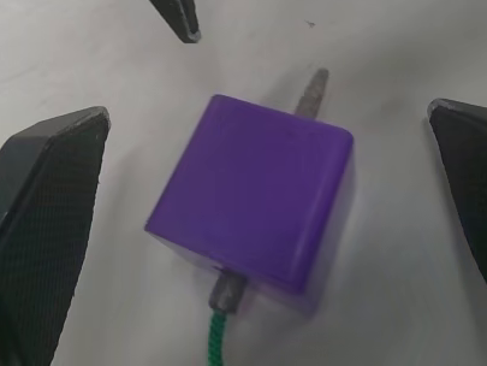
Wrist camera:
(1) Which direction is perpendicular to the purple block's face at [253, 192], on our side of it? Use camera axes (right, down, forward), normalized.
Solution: x=-0.16, y=-0.37, z=-0.91
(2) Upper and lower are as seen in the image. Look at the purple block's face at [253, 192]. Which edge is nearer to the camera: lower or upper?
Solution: Lower
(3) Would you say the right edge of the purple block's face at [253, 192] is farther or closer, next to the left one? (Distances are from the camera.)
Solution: Closer
